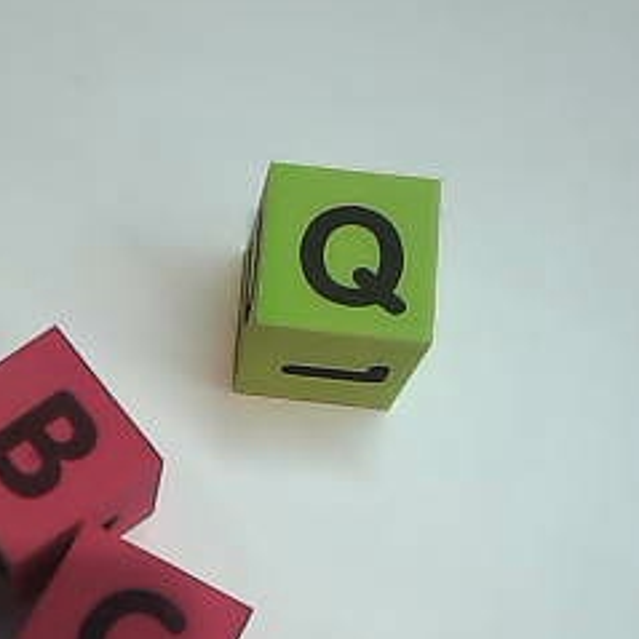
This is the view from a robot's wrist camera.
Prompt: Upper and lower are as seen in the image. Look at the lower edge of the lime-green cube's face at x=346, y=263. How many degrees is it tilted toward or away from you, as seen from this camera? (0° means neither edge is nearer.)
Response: toward by 28°

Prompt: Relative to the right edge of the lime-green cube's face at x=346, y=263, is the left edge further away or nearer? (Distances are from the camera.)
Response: nearer

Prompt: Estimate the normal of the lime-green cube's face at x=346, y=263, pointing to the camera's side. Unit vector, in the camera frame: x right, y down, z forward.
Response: x=0.17, y=-0.42, z=-0.89

